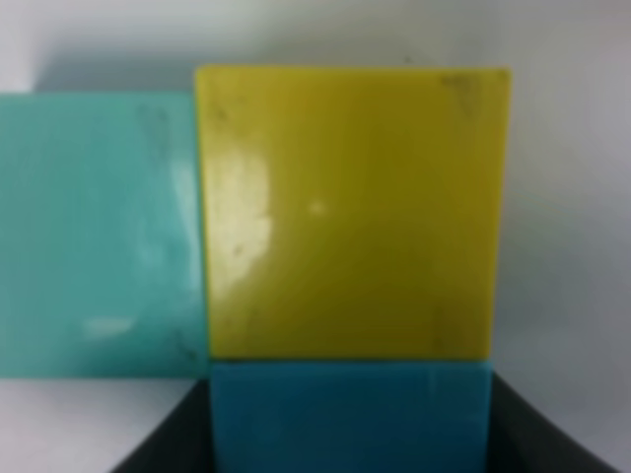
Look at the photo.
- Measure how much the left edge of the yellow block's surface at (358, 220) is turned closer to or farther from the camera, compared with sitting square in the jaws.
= 0°
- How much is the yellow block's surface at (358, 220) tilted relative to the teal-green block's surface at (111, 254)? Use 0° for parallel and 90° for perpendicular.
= 12°
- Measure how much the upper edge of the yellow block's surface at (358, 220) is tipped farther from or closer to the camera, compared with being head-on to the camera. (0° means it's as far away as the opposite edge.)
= closer to the camera by 10°
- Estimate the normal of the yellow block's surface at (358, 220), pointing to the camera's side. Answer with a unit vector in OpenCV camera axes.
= (0.00, 0.21, -0.98)
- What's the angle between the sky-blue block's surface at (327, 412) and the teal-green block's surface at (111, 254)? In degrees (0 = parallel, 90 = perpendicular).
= 10°
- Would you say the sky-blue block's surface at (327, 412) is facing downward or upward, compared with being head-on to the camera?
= downward
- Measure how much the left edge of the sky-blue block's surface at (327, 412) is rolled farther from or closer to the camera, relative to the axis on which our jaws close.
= farther from the camera by 2°
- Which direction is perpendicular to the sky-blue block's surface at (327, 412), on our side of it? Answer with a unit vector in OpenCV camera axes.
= (-0.03, 0.24, -0.97)
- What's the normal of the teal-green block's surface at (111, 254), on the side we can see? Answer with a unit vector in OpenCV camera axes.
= (-0.20, 0.20, -0.96)
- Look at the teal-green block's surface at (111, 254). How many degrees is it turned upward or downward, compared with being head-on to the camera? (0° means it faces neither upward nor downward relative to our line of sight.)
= downward by 15°
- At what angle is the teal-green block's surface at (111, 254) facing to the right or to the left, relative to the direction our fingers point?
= to the left by 12°
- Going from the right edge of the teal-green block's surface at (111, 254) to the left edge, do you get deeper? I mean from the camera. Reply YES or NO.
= YES
